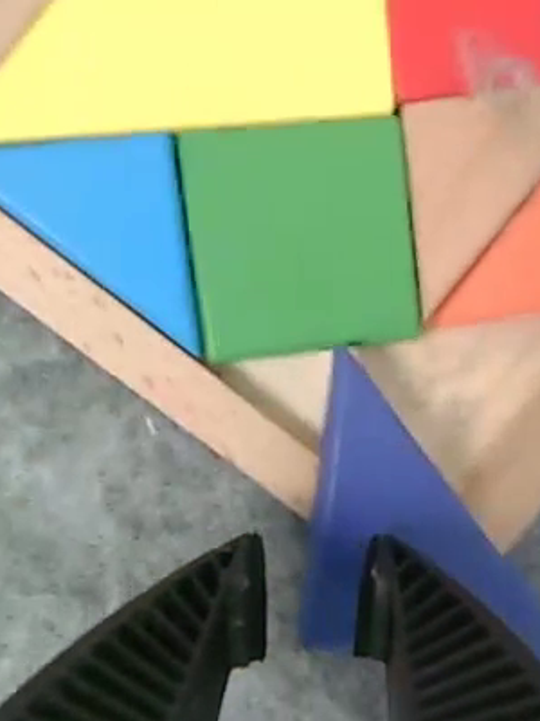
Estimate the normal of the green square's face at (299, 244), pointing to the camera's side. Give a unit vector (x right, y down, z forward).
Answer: x=0.07, y=0.03, z=-1.00
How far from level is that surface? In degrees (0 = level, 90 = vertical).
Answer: 1°
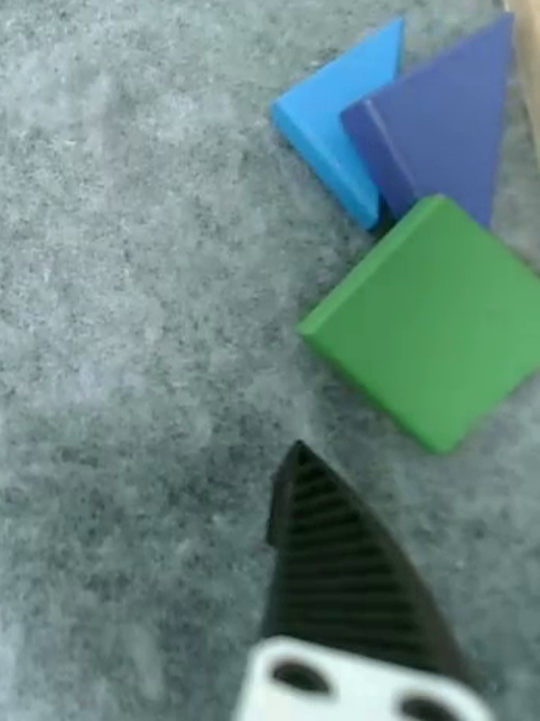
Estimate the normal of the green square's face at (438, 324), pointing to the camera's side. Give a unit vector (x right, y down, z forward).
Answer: x=0.11, y=-0.01, z=-0.99
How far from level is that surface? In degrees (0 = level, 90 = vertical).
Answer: 13°
